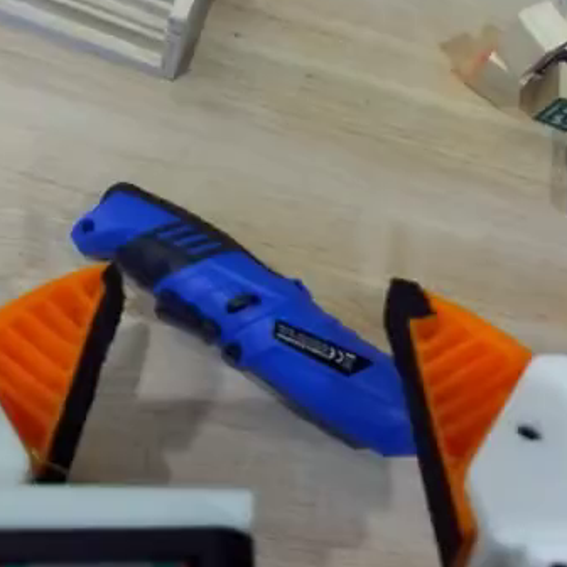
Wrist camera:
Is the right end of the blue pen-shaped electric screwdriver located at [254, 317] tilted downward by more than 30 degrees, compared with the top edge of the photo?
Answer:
yep
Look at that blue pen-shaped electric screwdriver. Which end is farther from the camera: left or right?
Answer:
the left end
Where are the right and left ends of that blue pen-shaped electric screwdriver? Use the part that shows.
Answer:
[418, 445] and [99, 195]
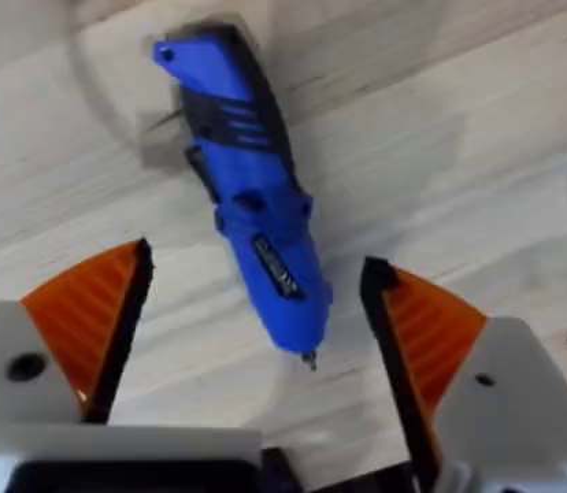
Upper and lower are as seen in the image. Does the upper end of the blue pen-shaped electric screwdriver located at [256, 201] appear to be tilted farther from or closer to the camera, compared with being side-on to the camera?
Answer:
closer to the camera
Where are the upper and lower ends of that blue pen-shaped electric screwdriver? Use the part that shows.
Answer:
[202, 27] and [308, 367]
